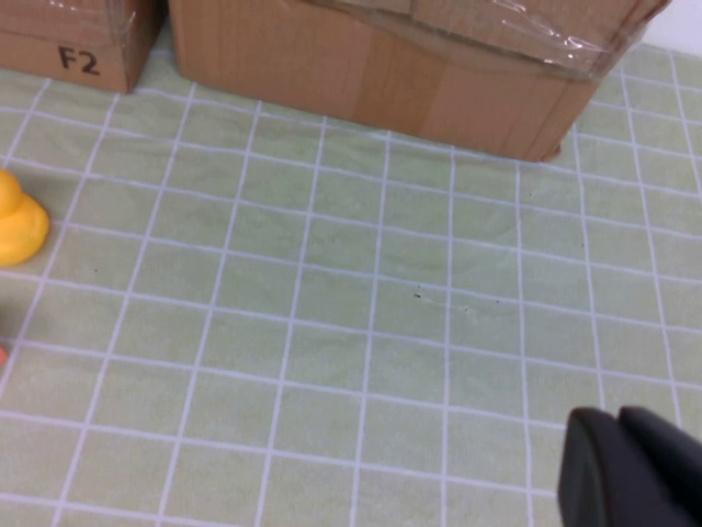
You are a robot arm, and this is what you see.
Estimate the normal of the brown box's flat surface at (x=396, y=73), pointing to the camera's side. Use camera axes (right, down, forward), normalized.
[-0.16, 0.86, -0.49]
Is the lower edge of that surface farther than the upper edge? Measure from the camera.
Yes.
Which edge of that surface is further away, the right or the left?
Left.
